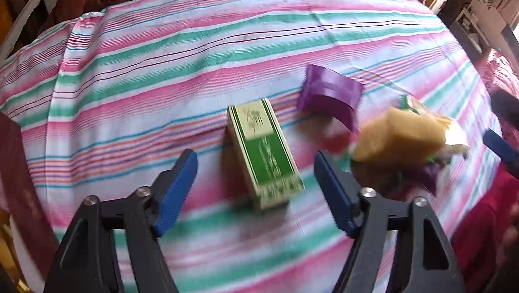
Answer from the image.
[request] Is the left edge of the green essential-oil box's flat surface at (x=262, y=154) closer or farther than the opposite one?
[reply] Closer.
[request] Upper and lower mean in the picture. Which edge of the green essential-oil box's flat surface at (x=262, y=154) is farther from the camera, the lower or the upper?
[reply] Upper.
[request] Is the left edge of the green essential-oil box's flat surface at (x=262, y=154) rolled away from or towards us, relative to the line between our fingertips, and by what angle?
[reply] Towards by 7°.
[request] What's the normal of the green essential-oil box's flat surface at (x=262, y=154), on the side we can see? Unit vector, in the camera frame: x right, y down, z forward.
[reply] (0.15, -0.29, -0.94)
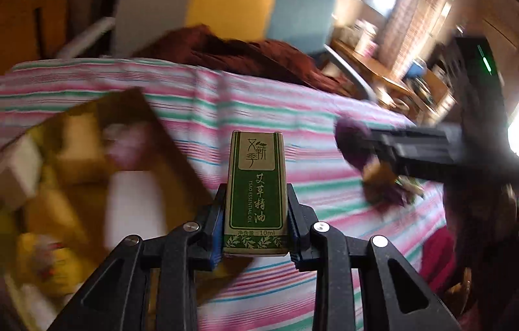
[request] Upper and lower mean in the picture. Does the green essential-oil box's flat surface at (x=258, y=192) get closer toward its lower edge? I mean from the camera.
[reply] Yes.
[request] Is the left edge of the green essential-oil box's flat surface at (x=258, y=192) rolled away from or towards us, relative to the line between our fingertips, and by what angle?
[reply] Towards by 1°.
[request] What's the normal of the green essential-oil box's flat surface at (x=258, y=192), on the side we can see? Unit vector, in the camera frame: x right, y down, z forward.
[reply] (0.05, -0.45, -0.89)
